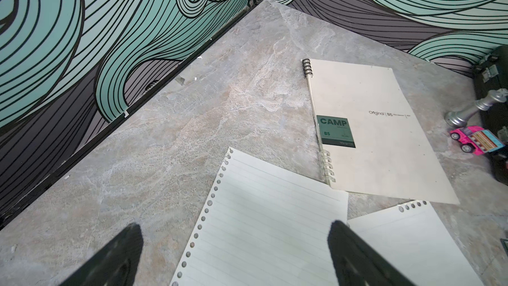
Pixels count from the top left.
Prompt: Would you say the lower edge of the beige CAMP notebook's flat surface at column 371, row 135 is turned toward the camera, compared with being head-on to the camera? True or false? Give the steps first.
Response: Normal (right, down, forward): [0.14, -0.46, -0.88]
Result: true

